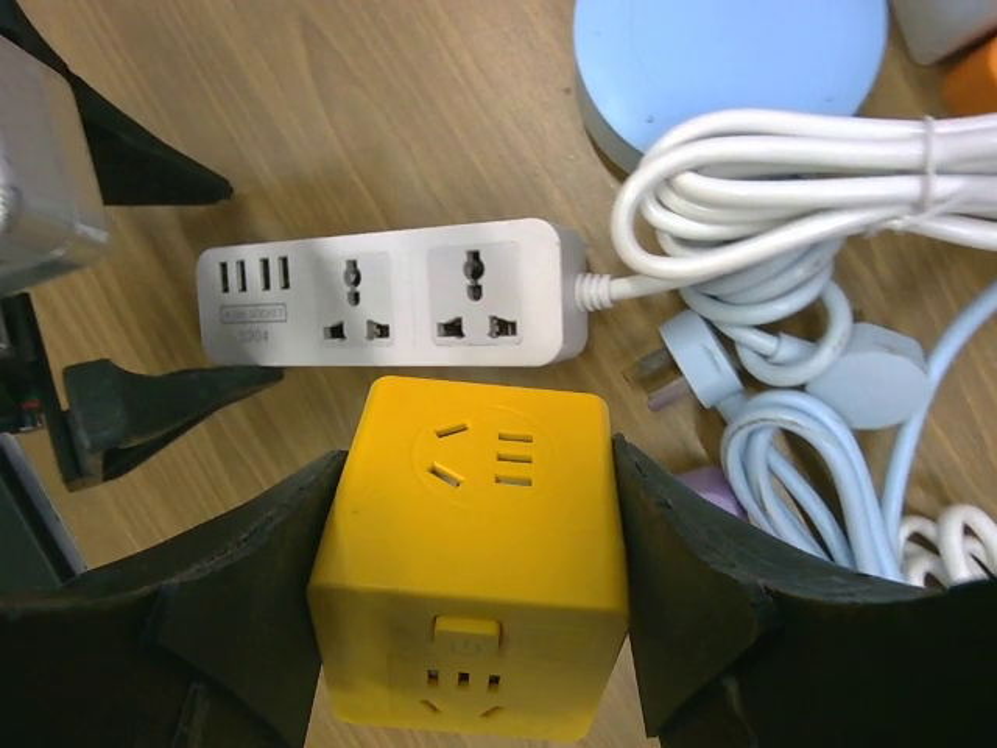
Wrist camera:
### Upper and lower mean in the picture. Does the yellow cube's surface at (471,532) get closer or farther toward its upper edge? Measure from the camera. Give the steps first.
Normal (right, down, forward): (0.08, -0.73, -0.68)
Result: farther

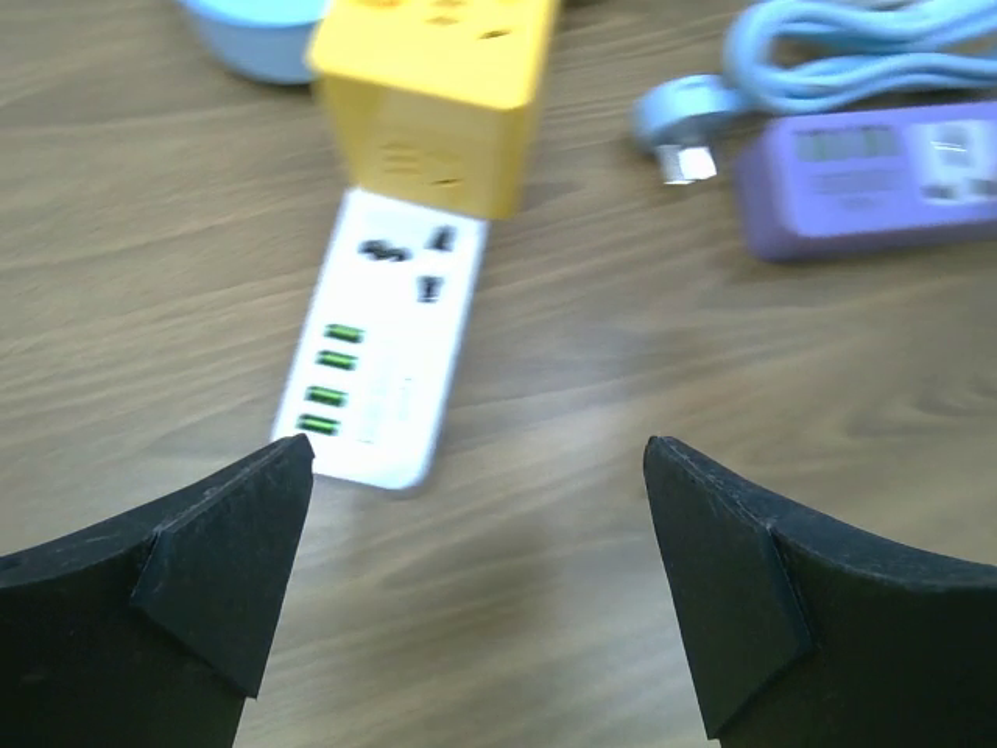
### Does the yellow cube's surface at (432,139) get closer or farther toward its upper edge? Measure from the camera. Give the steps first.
Normal (right, down, forward): (-0.20, 0.94, -0.28)
Result: closer

